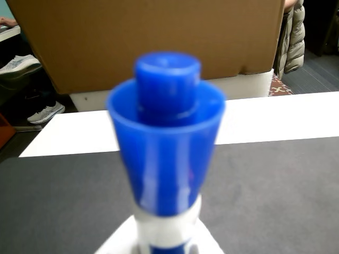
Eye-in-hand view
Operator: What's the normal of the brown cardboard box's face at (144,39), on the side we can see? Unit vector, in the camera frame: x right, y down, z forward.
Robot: (-0.01, 0.65, -0.76)
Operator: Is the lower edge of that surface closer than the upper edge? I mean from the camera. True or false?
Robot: false
